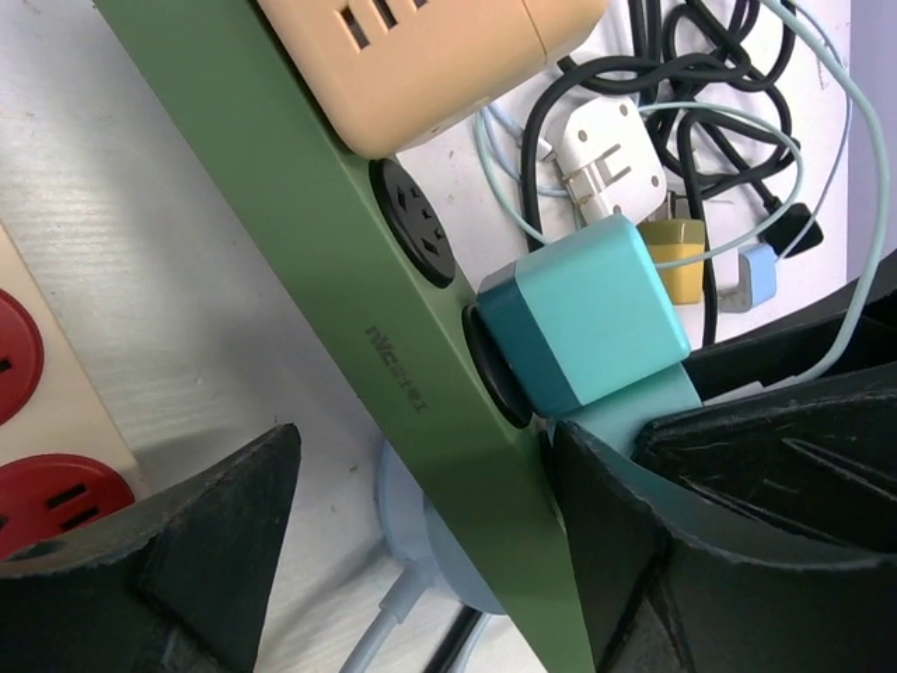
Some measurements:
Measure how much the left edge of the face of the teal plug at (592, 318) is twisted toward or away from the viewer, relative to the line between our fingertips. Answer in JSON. {"direction": "away", "degrees": 2}
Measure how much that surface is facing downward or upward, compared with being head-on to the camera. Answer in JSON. {"direction": "down", "degrees": 12}
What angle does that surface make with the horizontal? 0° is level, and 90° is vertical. 42 deg
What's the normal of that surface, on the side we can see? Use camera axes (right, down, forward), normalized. [-0.03, 0.23, -0.97]
